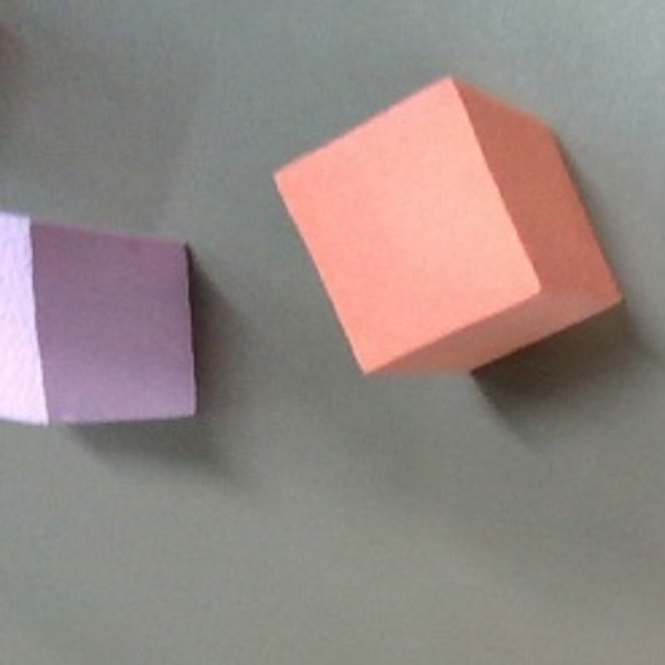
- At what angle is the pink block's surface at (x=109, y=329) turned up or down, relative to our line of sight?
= Down by 2°
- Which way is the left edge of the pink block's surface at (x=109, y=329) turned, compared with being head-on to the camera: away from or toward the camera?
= Toward
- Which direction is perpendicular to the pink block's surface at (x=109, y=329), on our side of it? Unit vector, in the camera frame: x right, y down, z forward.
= (0.83, 0.04, -0.55)
